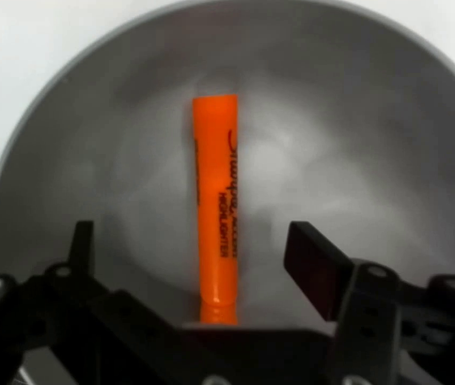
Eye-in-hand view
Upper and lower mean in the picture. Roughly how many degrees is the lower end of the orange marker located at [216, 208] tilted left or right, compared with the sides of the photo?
1° right.
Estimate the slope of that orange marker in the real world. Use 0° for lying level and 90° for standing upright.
3°.
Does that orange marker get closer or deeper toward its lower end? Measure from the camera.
Deeper.
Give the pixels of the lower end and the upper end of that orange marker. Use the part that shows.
[218, 323] and [215, 95]
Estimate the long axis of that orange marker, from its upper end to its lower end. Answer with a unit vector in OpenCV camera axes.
(0.01, 0.97, 0.24)
